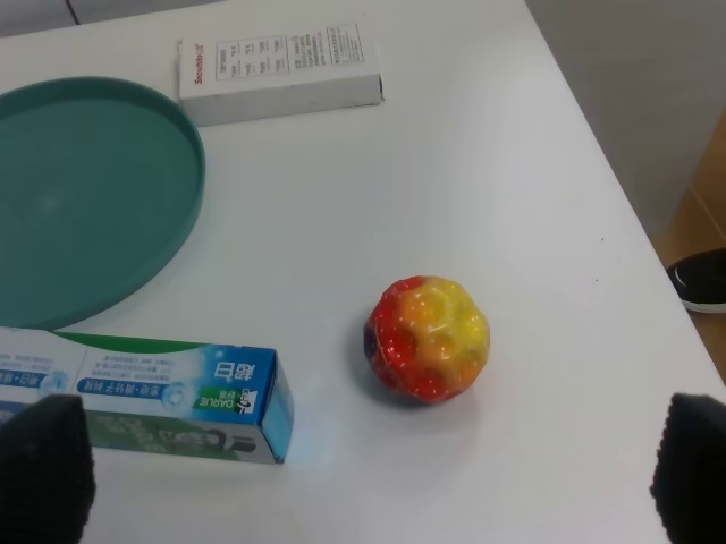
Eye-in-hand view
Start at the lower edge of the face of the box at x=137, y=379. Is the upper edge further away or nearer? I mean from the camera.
Further away.
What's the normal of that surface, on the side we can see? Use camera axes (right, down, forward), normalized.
(-0.06, -0.56, -0.83)
